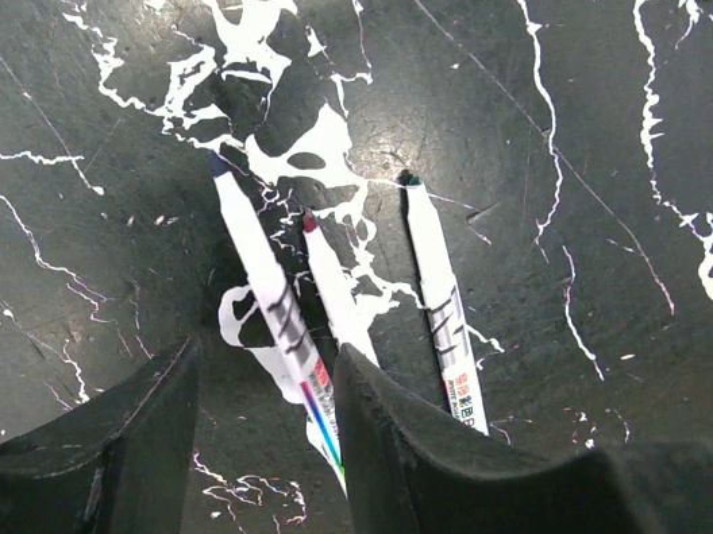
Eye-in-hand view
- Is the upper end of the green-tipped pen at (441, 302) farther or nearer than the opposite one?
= Nearer.
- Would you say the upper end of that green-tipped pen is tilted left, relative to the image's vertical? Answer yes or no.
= Yes.
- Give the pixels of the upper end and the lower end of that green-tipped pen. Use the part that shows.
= (409, 174) and (474, 436)
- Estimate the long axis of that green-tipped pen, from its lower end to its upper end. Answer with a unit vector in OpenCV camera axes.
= [-0.27, -0.89, -0.36]
